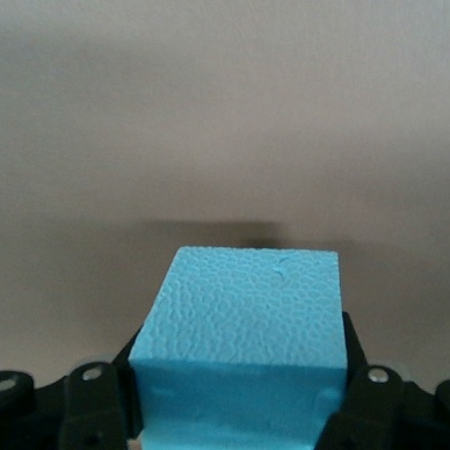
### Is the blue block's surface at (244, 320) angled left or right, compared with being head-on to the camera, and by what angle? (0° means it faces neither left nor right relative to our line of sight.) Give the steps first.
Normal (right, down, forward): [-0.02, -0.84, -0.55]
Result: 0°

